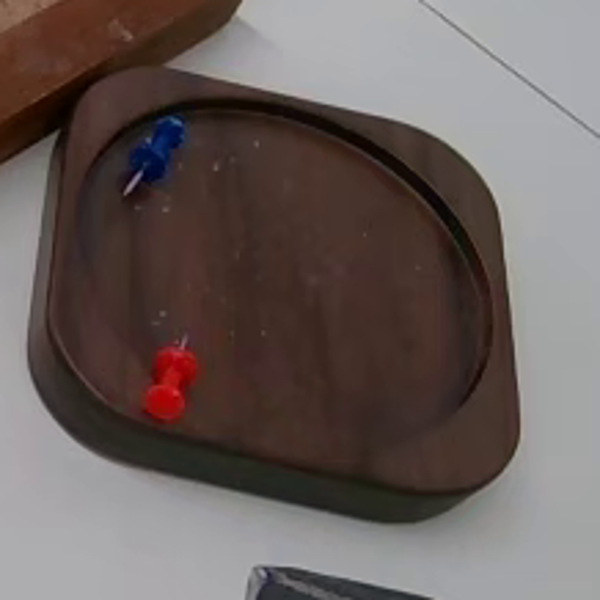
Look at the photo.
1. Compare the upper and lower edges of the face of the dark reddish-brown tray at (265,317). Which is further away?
Upper.
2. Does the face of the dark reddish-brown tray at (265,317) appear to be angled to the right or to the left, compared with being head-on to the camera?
Right.
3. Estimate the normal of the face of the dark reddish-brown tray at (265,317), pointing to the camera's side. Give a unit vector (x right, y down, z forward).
x=0.44, y=-0.58, z=-0.69
